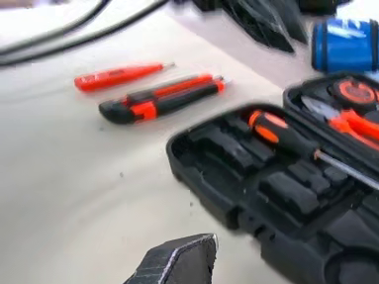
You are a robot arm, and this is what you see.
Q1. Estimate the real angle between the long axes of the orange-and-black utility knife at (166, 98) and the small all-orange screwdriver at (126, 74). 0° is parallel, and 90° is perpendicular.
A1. 2 degrees

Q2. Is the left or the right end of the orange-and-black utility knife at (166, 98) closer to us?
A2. left

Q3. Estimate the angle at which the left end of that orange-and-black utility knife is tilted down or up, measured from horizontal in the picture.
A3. down by 19 degrees

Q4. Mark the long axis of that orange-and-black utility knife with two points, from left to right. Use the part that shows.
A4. (104, 120) and (226, 78)

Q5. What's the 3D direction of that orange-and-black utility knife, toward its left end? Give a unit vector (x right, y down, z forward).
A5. (-0.79, 0.37, -0.49)

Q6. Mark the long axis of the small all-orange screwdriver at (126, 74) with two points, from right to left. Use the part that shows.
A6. (173, 64) and (75, 86)

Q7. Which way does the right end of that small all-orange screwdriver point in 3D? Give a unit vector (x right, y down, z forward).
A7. (0.79, -0.33, 0.51)

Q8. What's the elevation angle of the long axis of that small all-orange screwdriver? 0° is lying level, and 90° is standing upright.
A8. 7 degrees

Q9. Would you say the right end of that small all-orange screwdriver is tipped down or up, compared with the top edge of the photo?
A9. up

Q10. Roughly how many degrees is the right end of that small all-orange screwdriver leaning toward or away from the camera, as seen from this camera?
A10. away by 27 degrees

